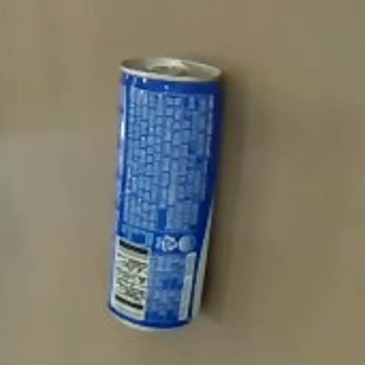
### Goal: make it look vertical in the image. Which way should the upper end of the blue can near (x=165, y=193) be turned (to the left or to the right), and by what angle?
Turn it left by 5°.

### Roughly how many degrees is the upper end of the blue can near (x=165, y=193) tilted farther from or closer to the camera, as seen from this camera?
Closer by 17°.

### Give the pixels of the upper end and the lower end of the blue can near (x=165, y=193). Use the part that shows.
(x=172, y=58) and (x=150, y=328)

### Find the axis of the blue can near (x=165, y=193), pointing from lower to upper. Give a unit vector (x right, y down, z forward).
[0.10, -0.96, -0.27]

